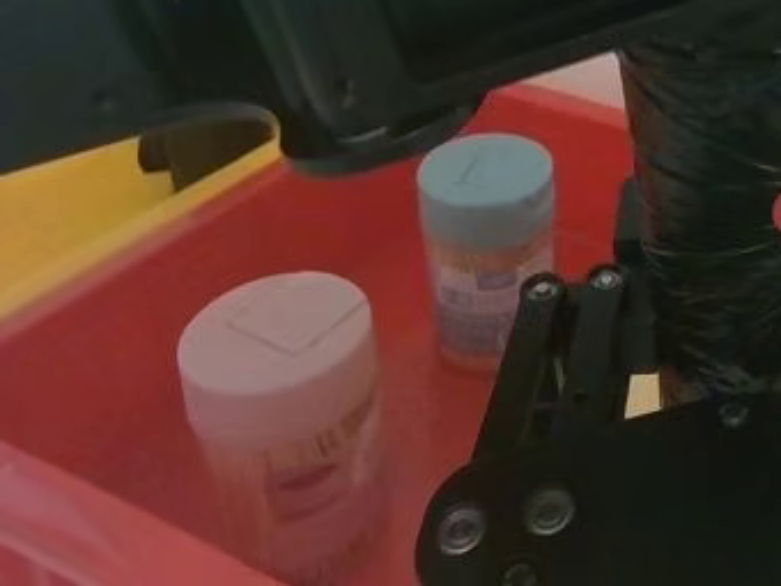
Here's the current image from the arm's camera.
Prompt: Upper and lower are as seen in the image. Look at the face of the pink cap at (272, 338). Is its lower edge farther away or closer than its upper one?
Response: closer

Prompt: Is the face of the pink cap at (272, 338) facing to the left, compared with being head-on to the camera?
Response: yes

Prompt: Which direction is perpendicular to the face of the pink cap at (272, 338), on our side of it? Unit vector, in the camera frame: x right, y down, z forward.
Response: (-0.07, -0.74, -0.67)

